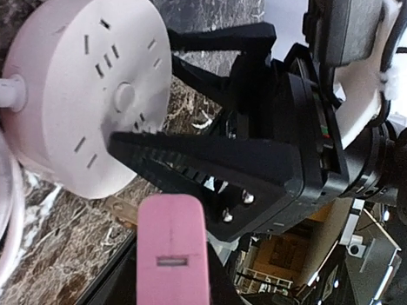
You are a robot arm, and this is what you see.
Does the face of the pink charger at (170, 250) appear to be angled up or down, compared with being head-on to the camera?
Up.

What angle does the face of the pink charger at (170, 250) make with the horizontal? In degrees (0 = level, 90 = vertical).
80°.

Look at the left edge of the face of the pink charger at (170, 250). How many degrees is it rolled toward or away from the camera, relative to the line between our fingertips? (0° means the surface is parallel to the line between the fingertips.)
Away from the camera by 3°.

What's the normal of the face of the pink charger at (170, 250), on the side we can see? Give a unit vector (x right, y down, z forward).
x=0.03, y=-0.51, z=-0.86

